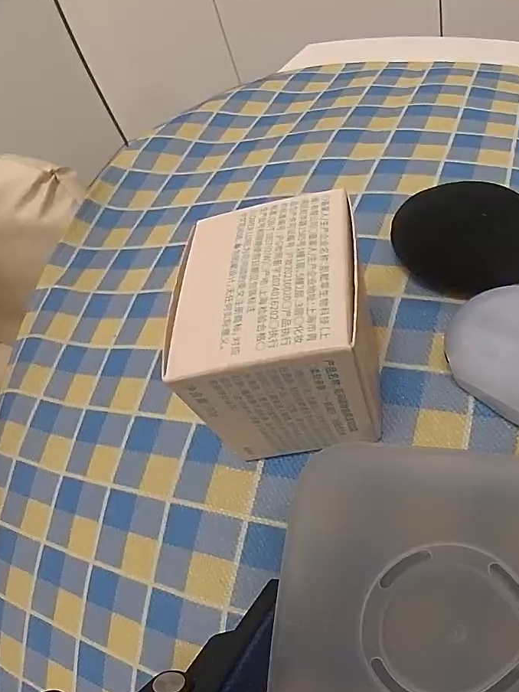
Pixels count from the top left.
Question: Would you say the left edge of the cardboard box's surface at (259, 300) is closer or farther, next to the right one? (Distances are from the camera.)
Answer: Farther.

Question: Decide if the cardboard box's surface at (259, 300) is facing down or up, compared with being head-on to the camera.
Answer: Up.

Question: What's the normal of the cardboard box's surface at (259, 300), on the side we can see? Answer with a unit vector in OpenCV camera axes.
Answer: [-0.34, -0.51, -0.79]

